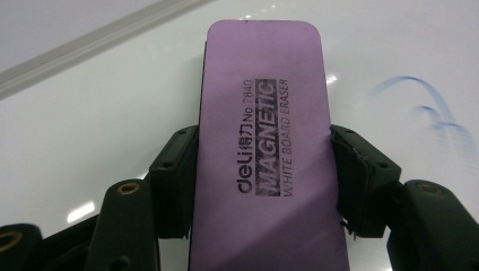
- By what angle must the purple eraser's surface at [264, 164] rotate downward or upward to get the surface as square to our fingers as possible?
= Turn it 37° downward.
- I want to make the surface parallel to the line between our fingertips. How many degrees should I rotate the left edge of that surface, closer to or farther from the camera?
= Turn it 1° farther from the camera.
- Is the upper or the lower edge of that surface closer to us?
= The lower edge.
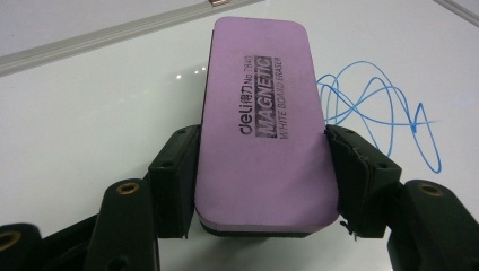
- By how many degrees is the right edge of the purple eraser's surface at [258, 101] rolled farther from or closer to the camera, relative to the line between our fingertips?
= 4° farther from the camera.
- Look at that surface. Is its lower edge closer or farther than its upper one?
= Closer.
